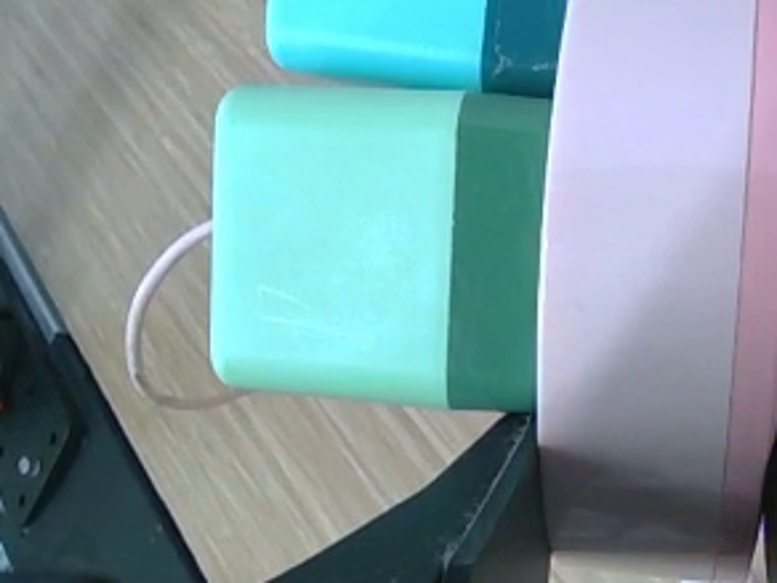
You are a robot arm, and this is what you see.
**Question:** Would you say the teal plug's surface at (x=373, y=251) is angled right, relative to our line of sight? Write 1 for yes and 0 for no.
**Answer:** 0

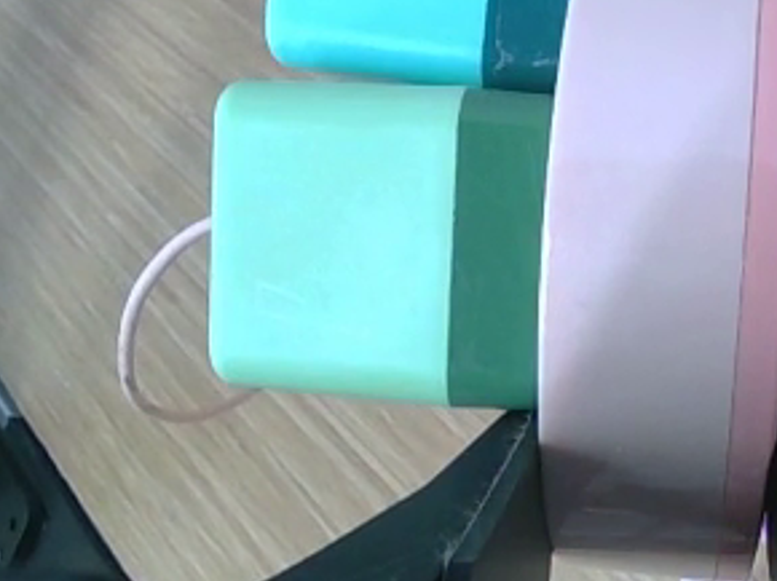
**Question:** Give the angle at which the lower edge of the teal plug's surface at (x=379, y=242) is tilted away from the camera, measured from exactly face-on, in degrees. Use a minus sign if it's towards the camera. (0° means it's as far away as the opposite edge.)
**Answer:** 1

